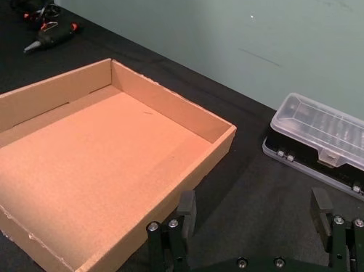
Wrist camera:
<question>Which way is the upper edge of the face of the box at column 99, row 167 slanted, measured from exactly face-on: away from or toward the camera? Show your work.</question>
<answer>Normal (right, down, forward): (0.13, -0.74, -0.66)
Result: away from the camera</answer>
